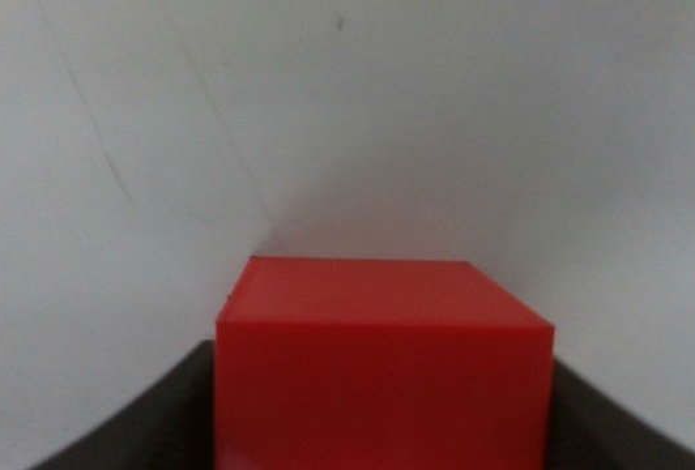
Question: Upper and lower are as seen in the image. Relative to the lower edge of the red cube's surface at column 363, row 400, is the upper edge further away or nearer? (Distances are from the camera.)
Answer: nearer

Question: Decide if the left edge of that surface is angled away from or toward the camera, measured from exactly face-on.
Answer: toward the camera

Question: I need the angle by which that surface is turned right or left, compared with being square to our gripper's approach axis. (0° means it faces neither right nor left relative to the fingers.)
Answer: right by 5°

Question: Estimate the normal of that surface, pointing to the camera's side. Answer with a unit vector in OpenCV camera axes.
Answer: [0.10, 0.15, -0.98]

